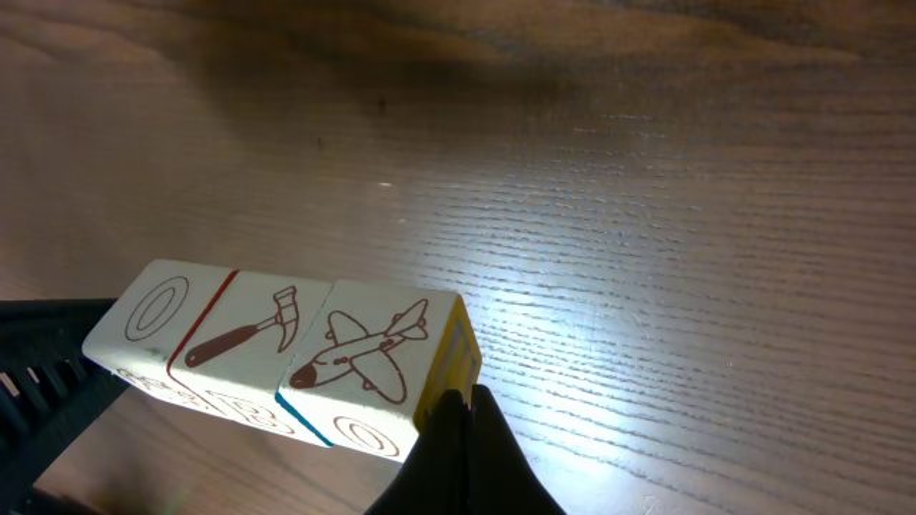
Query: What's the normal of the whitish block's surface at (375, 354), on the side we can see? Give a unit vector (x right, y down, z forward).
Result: (-0.18, -0.66, -0.73)
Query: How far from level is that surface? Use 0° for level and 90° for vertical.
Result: 59°
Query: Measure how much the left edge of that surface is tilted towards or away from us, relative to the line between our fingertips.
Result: 11° away
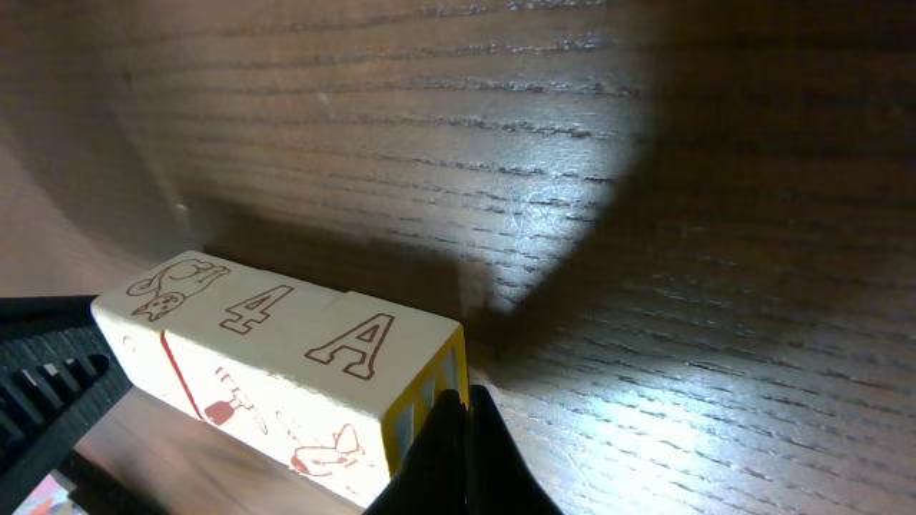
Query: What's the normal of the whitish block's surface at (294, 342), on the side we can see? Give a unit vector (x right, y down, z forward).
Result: (-0.07, -0.85, -0.51)
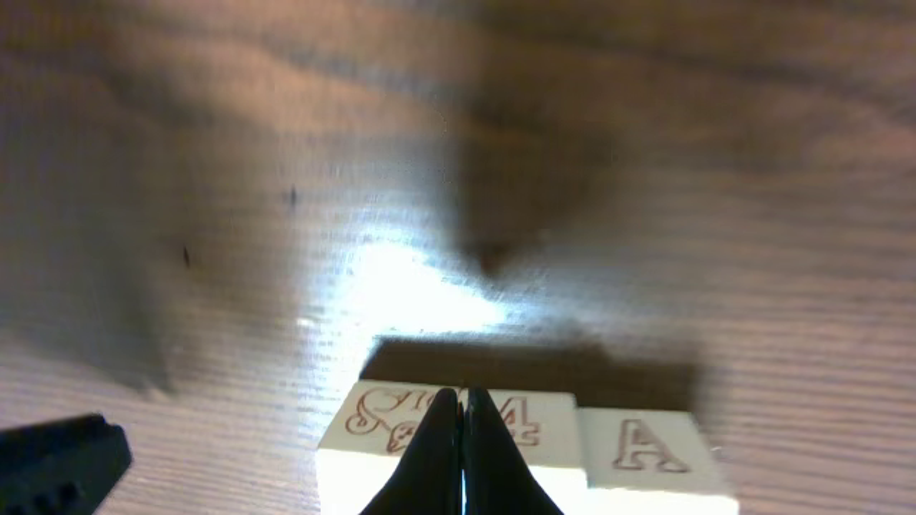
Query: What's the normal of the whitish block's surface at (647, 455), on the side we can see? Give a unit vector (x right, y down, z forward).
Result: (-0.03, -0.94, -0.34)
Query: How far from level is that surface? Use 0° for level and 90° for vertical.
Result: 88°
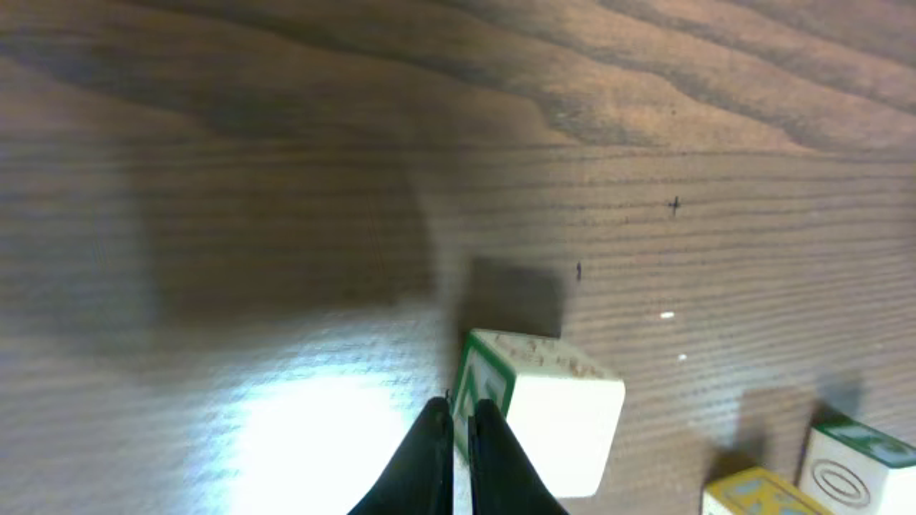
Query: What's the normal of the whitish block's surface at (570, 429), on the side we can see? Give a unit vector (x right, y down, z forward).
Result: (0.30, 0.20, -0.93)
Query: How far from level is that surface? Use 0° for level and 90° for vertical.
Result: 2°
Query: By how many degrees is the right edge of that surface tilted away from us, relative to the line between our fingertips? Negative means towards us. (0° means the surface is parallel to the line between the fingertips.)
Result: 18
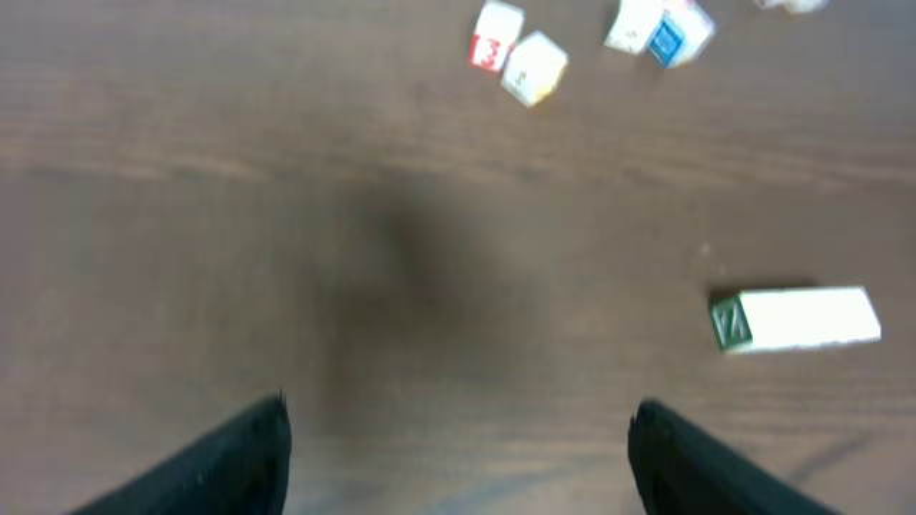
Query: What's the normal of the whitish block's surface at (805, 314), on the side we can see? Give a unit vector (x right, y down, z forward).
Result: (0.14, -0.38, -0.92)
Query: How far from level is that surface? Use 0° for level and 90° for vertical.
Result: 1°
